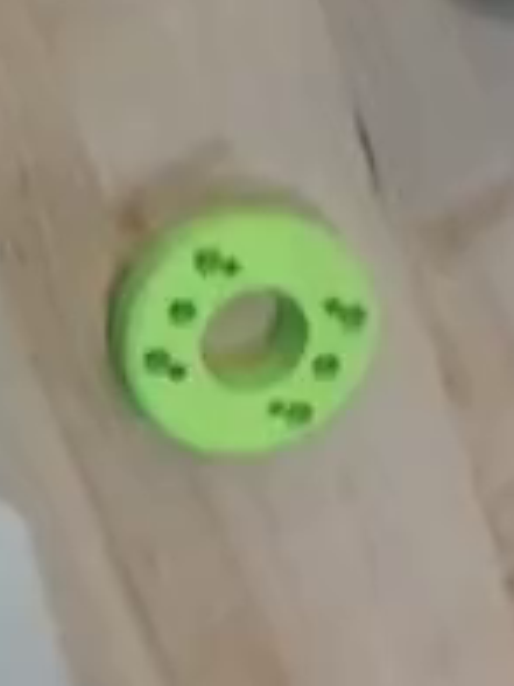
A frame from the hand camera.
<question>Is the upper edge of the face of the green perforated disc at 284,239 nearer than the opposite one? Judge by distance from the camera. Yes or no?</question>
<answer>Yes.</answer>
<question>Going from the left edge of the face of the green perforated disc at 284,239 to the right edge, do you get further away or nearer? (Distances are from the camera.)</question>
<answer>Further away.</answer>
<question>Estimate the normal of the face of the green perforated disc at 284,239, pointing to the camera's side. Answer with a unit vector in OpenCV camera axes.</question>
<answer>[0.45, 0.30, -0.84]</answer>
